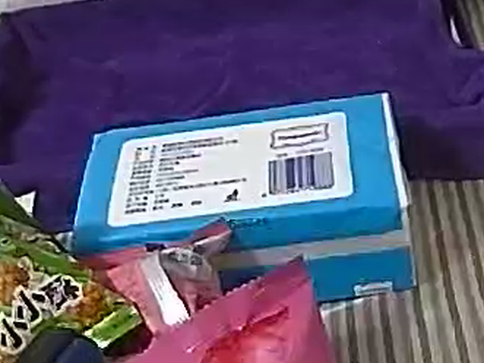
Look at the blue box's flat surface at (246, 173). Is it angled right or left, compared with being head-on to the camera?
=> Left
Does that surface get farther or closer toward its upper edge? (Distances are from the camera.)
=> Farther
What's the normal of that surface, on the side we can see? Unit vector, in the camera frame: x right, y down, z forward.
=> [-0.20, -0.75, -0.63]
